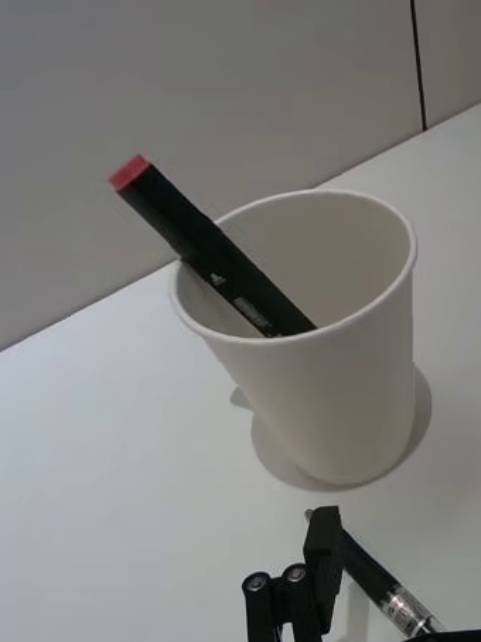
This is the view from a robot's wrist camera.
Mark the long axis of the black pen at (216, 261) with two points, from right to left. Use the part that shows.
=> (300, 343) and (121, 166)
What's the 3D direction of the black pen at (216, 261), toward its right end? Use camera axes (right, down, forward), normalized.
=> [0.67, 0.66, 0.33]
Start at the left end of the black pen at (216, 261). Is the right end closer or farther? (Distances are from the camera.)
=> Farther
